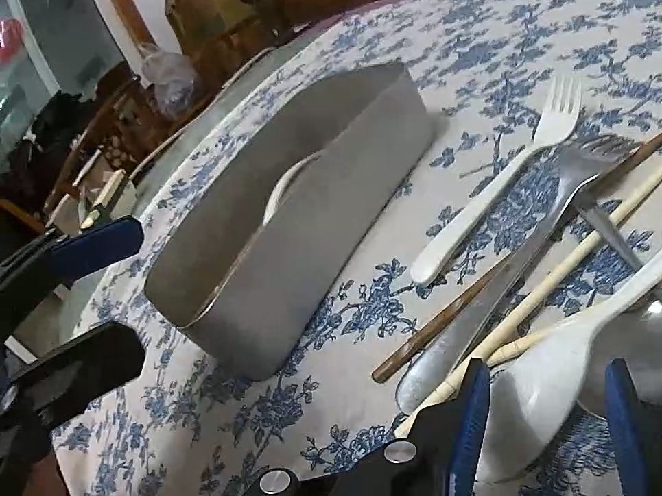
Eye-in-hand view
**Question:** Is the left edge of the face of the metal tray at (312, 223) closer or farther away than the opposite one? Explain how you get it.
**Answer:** Normal (right, down, forward): (0.61, 0.12, -0.78)
Result: Closer

